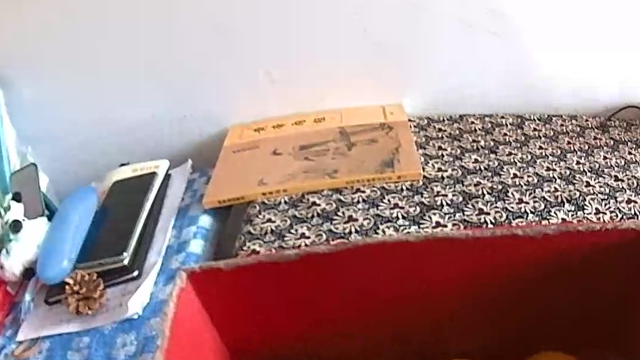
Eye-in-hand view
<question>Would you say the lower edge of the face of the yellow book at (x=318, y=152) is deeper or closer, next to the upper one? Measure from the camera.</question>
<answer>closer</answer>
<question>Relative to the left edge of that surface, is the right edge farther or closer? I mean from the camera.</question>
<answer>closer</answer>
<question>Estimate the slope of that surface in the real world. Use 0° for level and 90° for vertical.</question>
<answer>2 degrees</answer>
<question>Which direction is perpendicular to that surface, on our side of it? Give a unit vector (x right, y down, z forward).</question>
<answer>(-0.18, -0.80, -0.58)</answer>
